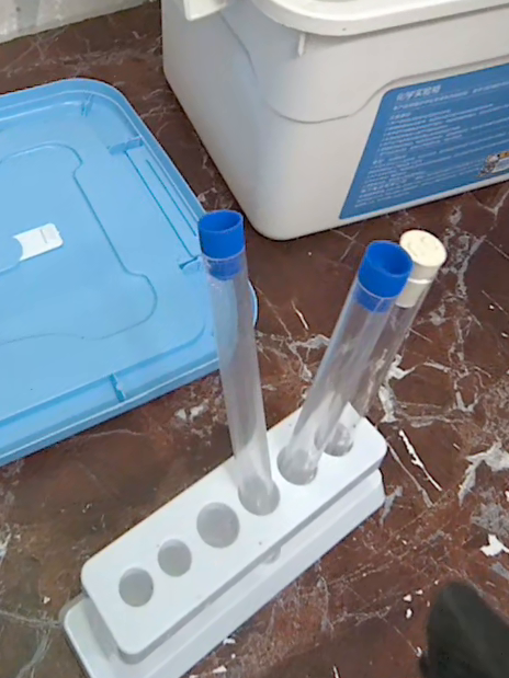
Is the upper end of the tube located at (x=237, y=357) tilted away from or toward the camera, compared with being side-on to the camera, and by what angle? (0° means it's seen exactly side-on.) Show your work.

Ends: upper (x=220, y=210); lower (x=257, y=515)
Axis, lower to upper (right, down, forward): x=-0.08, y=-0.79, z=-0.61
Result: Toward the camera by 40 degrees

